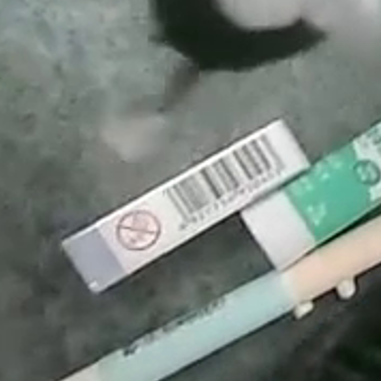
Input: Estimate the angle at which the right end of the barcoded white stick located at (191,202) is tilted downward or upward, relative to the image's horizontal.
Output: 30° up
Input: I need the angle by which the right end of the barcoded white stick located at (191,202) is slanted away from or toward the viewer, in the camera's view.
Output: 4° toward
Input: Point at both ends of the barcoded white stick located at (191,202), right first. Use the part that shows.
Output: (296,140) and (75,270)
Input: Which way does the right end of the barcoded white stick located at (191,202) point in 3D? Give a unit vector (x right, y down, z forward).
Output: x=0.85, y=-0.53, z=-0.07
